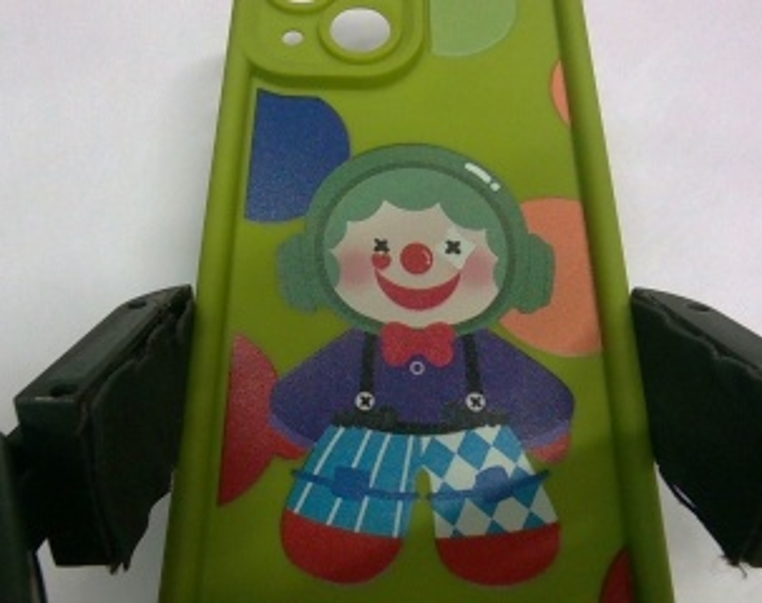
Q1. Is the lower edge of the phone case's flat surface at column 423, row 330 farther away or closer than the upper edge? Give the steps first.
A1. Normal (right, down, forward): x=0.05, y=-0.33, z=-0.94
Result: Closer

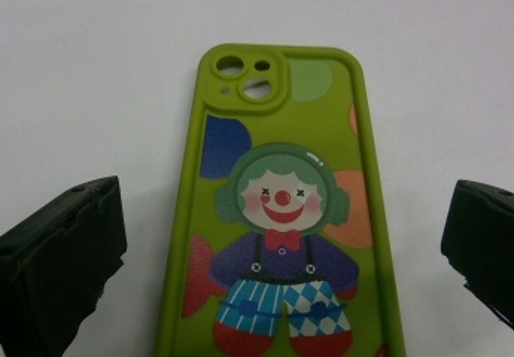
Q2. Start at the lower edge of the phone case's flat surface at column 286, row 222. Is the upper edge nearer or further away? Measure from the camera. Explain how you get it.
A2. Normal (right, down, forward): x=0.01, y=-0.44, z=-0.90
Result: Further away

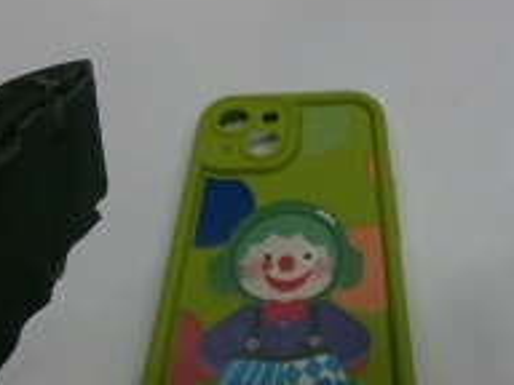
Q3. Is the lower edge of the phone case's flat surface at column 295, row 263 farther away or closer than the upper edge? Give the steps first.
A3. Normal (right, down, forward): x=-0.14, y=-0.59, z=-0.79
Result: Closer

